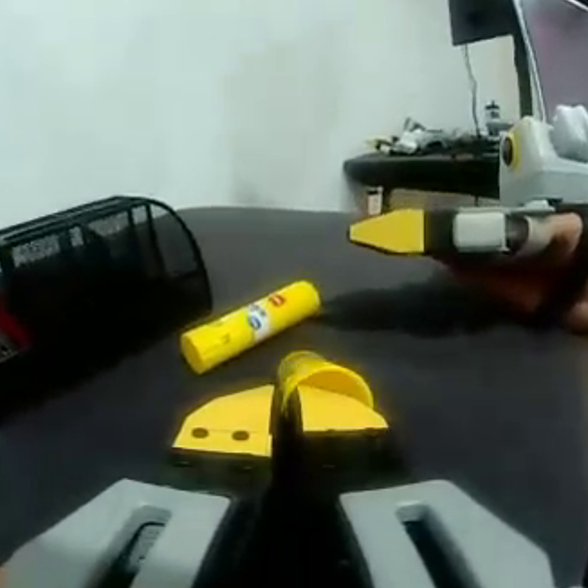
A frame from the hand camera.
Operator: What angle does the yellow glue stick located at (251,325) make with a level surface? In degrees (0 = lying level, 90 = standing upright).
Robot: 0 deg
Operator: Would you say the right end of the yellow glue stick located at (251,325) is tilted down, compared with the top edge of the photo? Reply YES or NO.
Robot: NO
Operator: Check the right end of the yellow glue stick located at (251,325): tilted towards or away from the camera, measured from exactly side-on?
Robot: away
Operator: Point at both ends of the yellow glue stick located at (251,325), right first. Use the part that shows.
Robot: (317,292) and (184,356)
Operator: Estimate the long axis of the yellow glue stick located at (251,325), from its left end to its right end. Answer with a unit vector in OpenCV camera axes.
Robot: (0.73, -0.36, 0.58)
